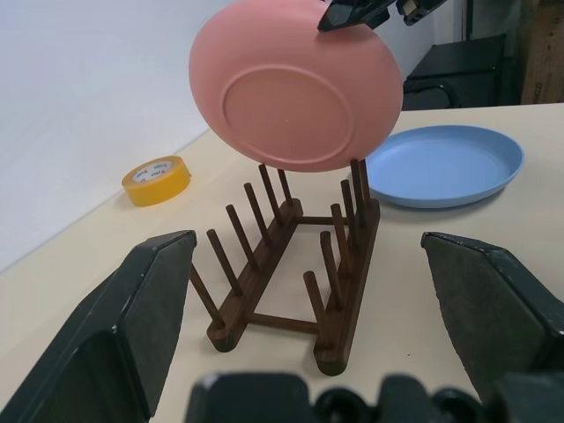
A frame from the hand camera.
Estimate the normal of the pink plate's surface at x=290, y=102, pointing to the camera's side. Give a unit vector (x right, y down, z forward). [-0.23, 0.81, -0.53]
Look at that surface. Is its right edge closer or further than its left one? closer
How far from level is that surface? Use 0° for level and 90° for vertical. 72 degrees
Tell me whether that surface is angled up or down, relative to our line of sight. down
